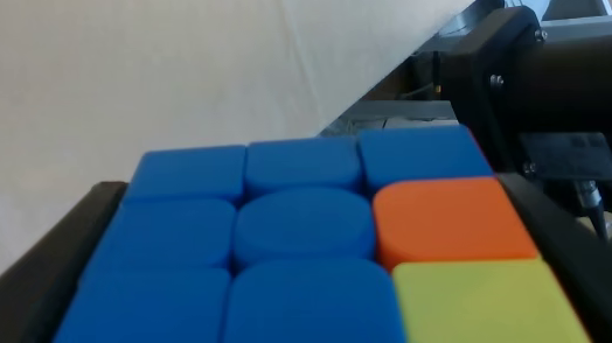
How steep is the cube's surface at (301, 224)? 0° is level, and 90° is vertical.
75 degrees
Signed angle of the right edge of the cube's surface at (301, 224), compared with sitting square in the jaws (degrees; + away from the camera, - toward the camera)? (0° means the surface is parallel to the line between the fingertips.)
-2
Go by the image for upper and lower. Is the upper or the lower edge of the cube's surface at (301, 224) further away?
The upper edge
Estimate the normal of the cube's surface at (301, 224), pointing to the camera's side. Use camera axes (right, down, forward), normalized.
x=-0.06, y=-0.88, z=-0.48
